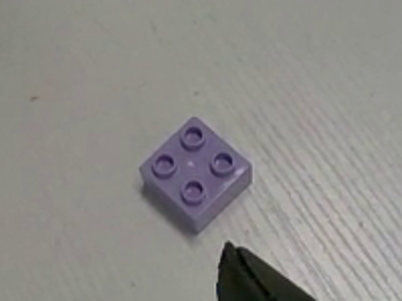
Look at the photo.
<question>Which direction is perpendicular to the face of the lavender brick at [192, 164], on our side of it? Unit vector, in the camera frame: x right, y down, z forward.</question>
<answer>x=-0.09, y=-0.39, z=-0.92</answer>
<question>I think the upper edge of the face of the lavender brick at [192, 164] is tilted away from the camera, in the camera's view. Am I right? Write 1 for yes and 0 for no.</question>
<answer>1</answer>
